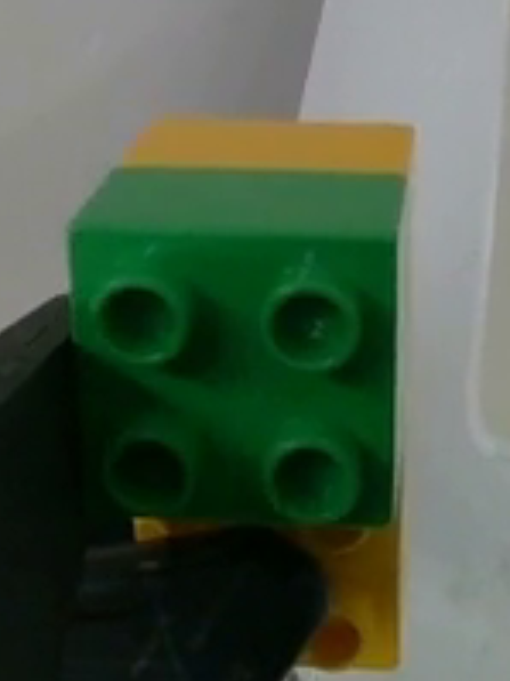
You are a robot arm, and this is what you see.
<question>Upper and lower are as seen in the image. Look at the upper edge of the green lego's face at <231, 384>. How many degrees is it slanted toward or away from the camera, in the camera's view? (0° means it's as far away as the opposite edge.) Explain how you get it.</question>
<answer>Normal (right, down, forward): [-0.15, 0.41, -0.90]
Result: 26° toward.</answer>
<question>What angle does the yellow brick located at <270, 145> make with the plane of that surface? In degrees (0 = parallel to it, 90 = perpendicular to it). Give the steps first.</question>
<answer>Ends: right <412, 150>; left <125, 141>
Axis, left to right (right, down, forward): [0.98, 0.05, -0.17]
Other normal: [-0.15, 0.41, -0.90]
Result: 1°.</answer>
